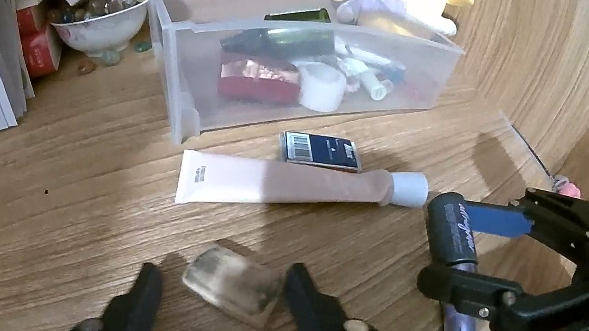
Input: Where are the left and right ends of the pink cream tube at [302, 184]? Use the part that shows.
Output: [176, 178] and [427, 191]
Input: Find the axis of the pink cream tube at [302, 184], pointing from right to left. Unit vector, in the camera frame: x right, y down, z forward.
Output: [-0.99, -0.04, -0.11]
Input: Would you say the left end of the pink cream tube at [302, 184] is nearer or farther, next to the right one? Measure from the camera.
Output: nearer
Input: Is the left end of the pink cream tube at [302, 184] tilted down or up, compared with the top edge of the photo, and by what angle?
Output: 3 degrees up
